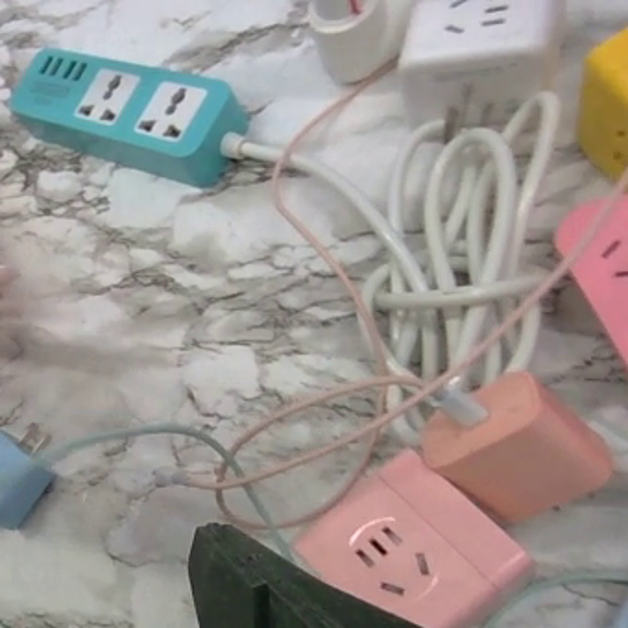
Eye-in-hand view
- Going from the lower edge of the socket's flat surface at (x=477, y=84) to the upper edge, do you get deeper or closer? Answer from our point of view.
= Closer.
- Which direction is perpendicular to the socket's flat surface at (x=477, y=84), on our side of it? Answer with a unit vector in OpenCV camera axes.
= (-0.19, 0.88, -0.43)
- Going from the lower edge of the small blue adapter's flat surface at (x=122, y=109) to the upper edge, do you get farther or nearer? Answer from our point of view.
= Farther.
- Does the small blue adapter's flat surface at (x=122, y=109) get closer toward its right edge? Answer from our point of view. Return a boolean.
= True
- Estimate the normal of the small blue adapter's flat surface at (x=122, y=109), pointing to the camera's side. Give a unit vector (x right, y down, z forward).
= (-0.23, -0.39, -0.89)
